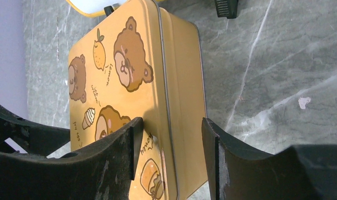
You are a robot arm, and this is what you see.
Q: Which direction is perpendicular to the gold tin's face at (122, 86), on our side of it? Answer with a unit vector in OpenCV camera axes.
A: [-0.68, 0.07, -0.73]
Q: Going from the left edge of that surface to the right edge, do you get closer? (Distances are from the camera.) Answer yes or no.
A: Yes
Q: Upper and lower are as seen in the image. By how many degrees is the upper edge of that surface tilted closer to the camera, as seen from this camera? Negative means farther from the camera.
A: 3
